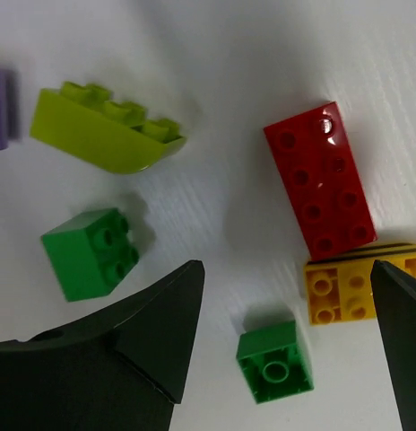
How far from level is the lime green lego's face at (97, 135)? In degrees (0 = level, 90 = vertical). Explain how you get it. Normal (right, down, forward): (-0.19, 0.30, -0.93)
Up: (-0.20, 0.30, -0.93)
Result: 0°
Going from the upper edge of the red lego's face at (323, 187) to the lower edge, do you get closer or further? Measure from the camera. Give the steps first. Normal (right, down, forward): (-0.19, 0.30, -0.94)
Result: further
